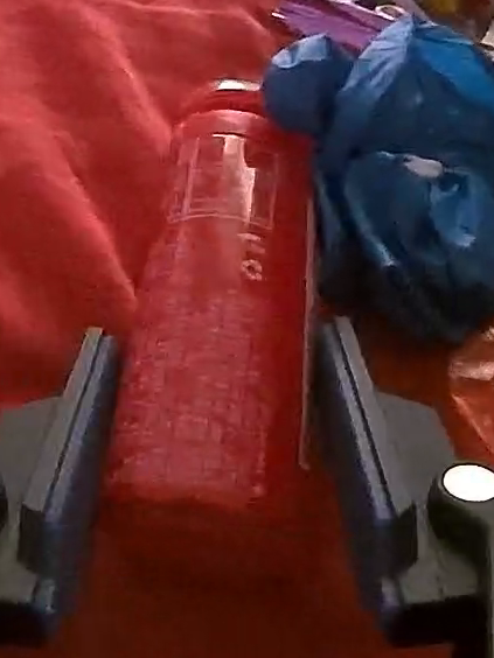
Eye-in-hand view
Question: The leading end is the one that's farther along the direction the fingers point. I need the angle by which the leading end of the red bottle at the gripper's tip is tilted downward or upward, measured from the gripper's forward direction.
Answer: upward by 28°

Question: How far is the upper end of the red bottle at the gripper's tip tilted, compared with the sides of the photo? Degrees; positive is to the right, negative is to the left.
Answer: 7

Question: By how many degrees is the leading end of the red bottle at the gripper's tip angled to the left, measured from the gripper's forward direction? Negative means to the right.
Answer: -7

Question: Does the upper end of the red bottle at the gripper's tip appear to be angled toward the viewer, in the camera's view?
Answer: nope

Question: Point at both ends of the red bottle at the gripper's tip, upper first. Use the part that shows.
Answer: (x=251, y=83) and (x=194, y=576)

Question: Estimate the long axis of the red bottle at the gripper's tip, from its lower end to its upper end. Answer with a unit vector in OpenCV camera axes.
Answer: (0.07, -0.81, 0.58)

